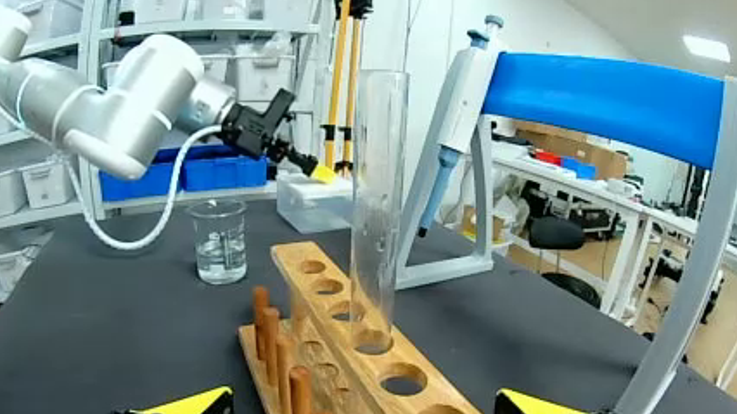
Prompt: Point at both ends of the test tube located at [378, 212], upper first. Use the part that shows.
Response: [380, 71] and [375, 354]

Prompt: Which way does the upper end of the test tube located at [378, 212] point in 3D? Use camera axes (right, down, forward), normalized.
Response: [0.01, -0.97, -0.26]

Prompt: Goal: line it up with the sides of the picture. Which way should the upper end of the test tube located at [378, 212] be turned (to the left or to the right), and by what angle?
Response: Turn it 1 degree left.

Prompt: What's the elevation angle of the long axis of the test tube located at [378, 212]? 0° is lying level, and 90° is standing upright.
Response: 86 degrees.

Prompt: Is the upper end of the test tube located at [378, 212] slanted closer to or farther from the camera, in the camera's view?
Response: Closer.

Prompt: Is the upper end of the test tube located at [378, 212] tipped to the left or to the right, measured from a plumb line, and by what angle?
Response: 4 degrees left.

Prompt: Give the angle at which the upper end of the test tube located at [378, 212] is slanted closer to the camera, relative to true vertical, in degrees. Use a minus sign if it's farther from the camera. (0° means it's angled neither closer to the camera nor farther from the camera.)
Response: -1

